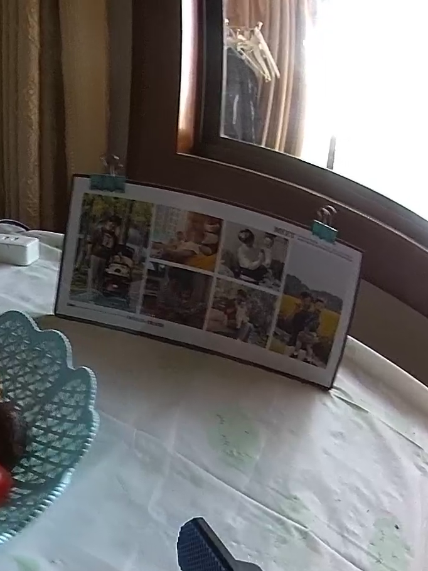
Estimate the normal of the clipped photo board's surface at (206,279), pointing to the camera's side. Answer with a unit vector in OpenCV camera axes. x=0.11, y=0.03, z=-0.99
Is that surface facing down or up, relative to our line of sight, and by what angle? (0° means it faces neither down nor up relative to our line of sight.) Down by 1°.
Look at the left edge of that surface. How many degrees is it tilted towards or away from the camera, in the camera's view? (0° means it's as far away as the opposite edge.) Towards by 5°.
